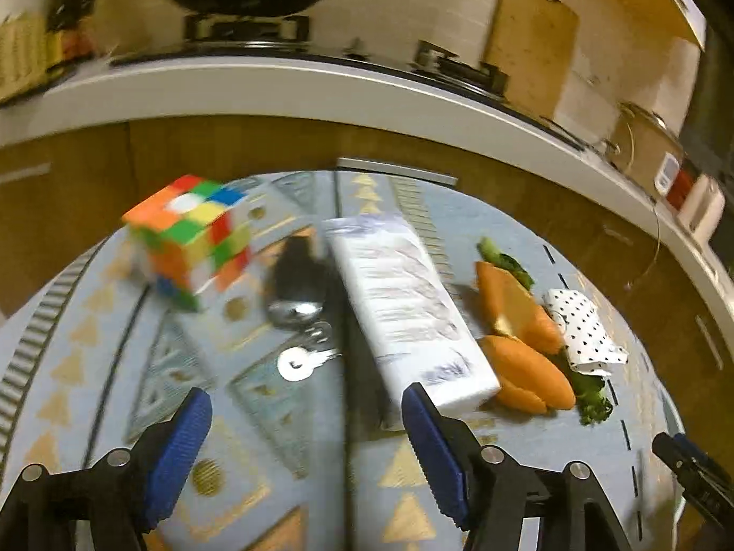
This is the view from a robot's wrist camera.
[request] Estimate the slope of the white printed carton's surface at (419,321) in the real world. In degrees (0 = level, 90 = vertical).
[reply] 4°.
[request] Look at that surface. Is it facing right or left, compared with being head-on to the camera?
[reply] Right.
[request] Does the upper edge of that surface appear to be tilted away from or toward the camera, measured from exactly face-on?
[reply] Away.
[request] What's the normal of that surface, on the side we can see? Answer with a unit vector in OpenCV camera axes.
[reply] (0.16, -0.69, -0.70)
